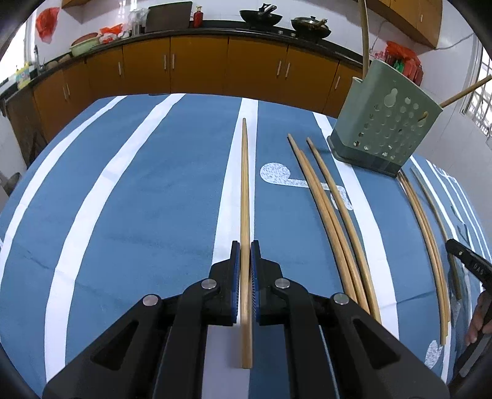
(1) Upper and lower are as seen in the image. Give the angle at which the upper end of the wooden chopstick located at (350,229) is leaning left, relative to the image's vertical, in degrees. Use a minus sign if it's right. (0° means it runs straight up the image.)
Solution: 20
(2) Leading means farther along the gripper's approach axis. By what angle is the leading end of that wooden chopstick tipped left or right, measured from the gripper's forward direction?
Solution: 5° left
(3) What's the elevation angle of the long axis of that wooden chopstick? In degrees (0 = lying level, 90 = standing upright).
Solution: 0°
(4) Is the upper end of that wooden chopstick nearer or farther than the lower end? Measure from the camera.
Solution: Farther
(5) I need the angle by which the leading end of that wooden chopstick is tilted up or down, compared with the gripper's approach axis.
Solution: 36° up
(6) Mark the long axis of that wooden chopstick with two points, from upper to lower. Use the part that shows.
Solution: (307,138) and (376,324)
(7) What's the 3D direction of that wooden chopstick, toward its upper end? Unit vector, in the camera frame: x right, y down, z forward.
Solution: [-0.07, -0.78, 0.63]
